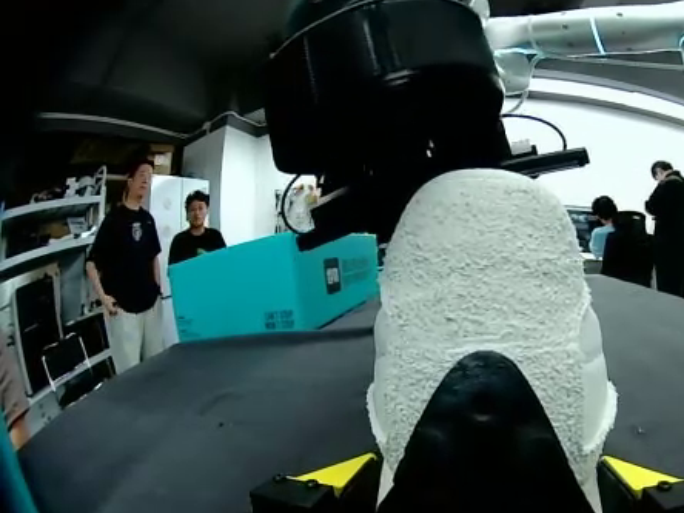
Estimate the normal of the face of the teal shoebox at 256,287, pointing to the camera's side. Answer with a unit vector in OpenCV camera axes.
[-0.41, 0.04, -0.91]

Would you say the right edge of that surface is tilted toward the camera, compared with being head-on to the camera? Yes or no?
Yes

